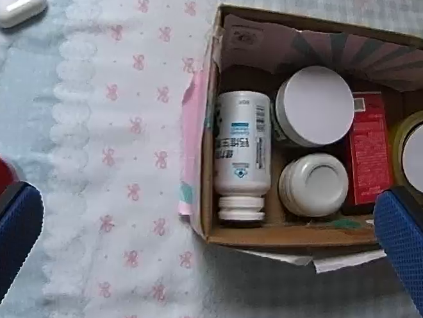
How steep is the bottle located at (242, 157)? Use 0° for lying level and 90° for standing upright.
4°

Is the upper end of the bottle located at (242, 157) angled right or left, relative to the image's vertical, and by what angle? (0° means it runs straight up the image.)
0°

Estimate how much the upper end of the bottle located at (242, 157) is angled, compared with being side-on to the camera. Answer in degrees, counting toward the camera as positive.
-4

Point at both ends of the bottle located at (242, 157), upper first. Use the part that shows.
(242, 90) and (241, 223)

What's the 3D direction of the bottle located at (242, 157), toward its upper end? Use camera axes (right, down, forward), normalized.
x=0.02, y=-1.00, z=0.06

